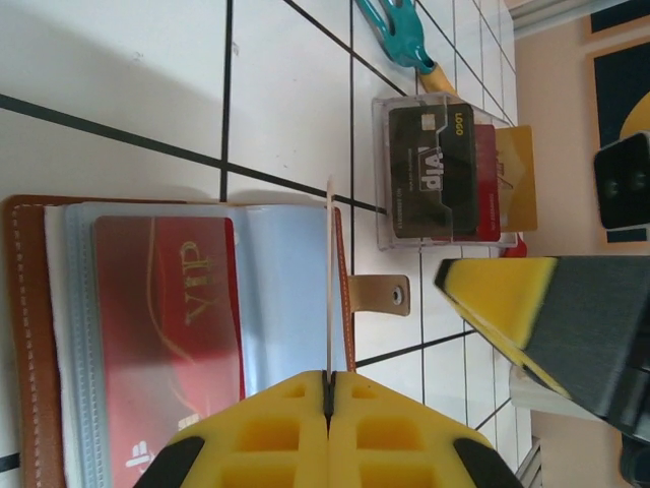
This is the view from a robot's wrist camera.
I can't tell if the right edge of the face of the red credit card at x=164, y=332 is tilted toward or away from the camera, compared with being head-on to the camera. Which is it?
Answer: Away
